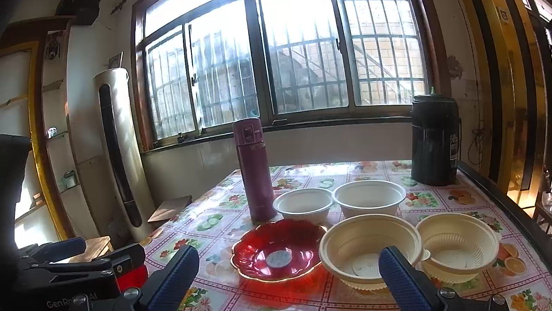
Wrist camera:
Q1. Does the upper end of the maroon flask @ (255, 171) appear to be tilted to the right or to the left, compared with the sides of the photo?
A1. To the left.

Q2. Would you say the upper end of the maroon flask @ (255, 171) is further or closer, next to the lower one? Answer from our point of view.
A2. Closer.

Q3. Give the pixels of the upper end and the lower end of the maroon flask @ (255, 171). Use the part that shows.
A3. (245, 118) and (265, 223)

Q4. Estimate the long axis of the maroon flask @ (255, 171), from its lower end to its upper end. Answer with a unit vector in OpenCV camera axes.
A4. (-0.15, -0.96, -0.24)

